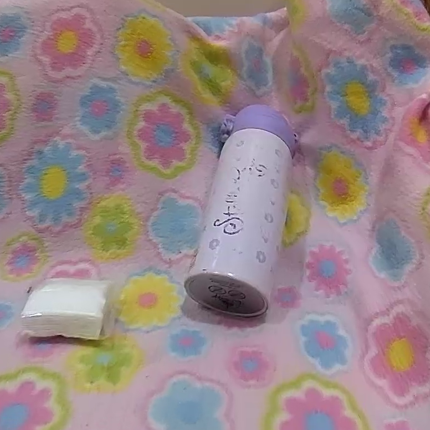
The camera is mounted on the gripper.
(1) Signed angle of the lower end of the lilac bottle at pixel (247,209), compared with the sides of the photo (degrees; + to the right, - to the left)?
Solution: -12
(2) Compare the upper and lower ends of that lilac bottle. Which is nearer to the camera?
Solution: lower
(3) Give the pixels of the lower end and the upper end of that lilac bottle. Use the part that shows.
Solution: (221,314) and (266,105)
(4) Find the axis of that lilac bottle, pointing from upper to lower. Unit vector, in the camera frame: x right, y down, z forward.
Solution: x=-0.23, y=0.79, z=-0.57
